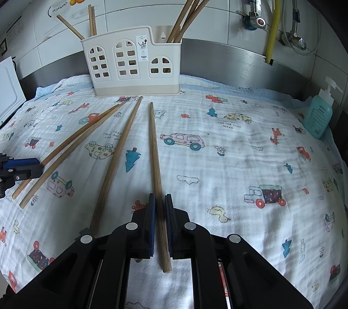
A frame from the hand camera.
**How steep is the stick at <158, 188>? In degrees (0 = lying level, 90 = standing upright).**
1°

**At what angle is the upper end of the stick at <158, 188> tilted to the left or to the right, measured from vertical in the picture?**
Left by 6°

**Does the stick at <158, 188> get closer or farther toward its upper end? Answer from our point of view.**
Farther

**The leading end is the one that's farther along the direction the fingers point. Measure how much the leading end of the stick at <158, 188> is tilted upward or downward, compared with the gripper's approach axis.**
Up by 36°

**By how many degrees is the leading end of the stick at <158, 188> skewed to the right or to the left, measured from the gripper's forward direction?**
Left by 6°

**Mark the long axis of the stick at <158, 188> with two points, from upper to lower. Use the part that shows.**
<149, 102> and <166, 273>

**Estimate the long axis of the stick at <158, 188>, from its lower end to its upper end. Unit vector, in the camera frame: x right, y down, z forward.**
x=-0.16, y=-0.74, z=0.65

